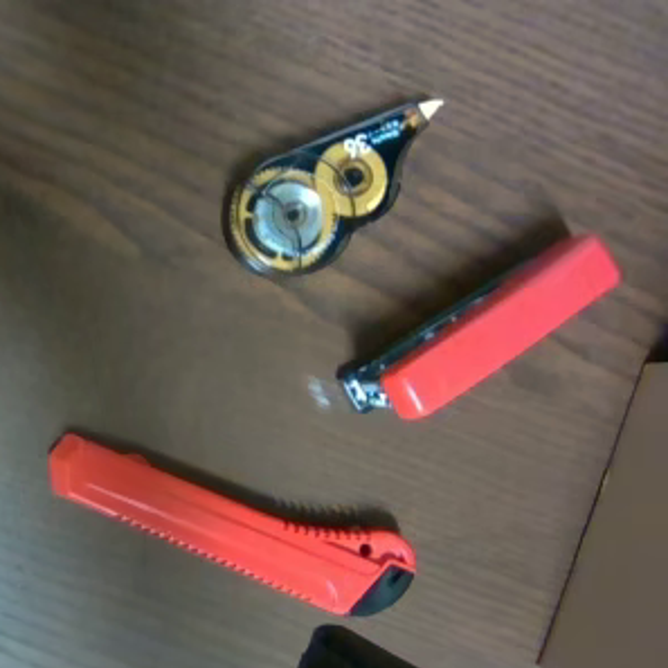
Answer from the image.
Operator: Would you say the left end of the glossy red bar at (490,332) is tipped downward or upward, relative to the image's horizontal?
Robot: Down
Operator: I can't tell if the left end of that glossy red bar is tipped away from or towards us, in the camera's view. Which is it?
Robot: Towards
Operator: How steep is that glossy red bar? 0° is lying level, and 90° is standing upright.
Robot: 6 degrees
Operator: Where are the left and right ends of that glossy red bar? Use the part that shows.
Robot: (392,408) and (605,245)
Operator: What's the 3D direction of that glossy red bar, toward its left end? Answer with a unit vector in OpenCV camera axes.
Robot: x=-0.66, y=0.53, z=-0.53
